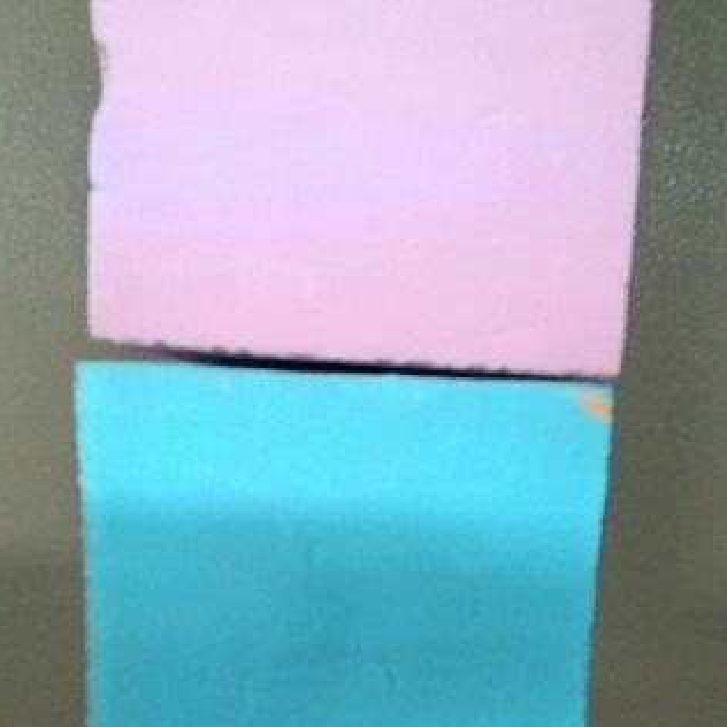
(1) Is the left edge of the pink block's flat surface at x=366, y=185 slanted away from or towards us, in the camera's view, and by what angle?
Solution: away from us by 2°
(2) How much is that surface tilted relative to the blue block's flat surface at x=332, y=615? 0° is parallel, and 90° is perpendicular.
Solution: 1°
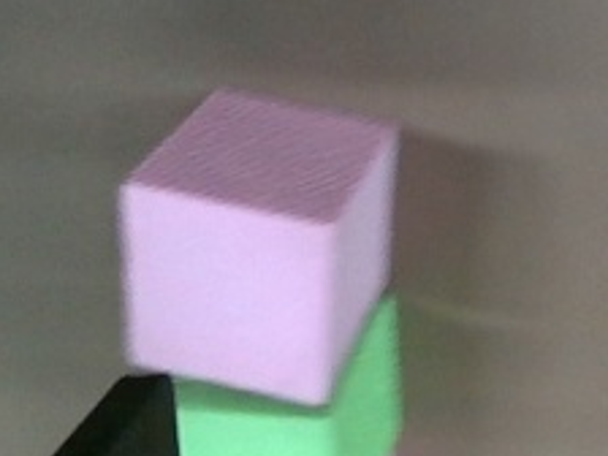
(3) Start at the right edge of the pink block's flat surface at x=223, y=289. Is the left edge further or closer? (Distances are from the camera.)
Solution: further
